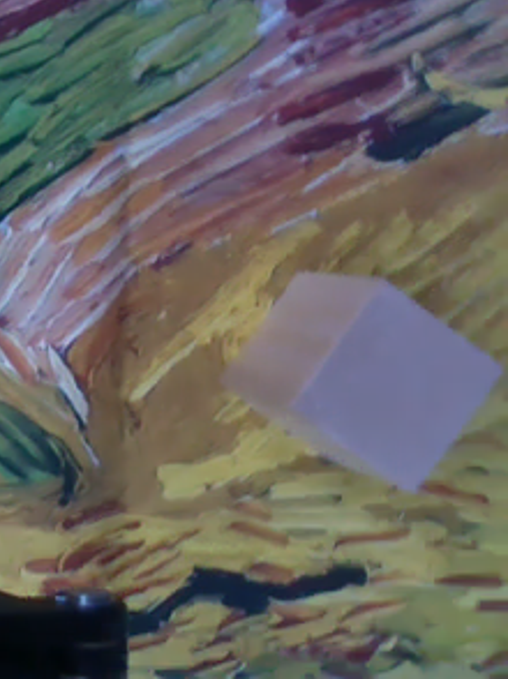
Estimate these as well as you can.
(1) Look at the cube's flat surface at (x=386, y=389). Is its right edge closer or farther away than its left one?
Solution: farther away
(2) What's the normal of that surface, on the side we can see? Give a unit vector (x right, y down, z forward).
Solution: x=0.43, y=0.08, z=-0.90
